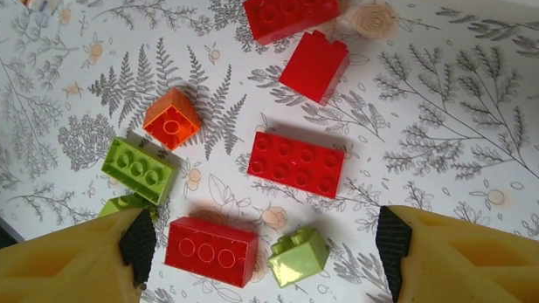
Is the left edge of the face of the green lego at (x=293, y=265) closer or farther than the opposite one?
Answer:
farther
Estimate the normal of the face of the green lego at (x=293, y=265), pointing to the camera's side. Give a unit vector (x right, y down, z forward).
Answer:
x=-0.30, y=0.05, z=-0.95
